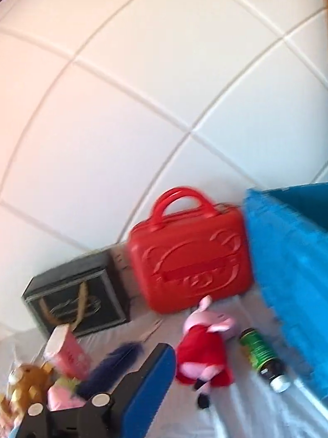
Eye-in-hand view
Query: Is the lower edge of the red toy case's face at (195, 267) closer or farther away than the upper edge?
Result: farther away
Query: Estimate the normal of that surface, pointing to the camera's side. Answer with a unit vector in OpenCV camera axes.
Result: (0.01, 0.26, -0.96)
